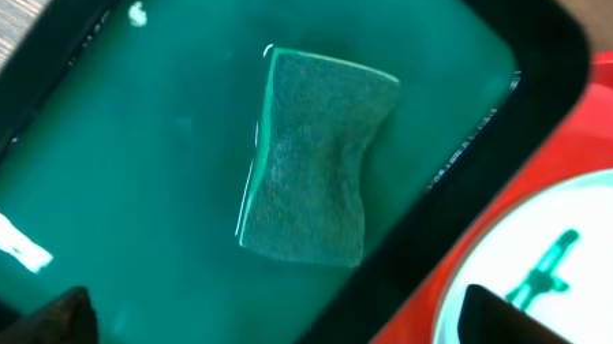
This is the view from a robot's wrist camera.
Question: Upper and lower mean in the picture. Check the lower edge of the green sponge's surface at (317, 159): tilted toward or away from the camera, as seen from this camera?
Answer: away from the camera

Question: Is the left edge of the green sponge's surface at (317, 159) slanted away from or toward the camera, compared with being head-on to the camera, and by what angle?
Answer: 9 deg toward the camera

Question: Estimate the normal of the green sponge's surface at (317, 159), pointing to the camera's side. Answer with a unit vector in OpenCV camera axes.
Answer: [0.13, 0.20, -0.97]

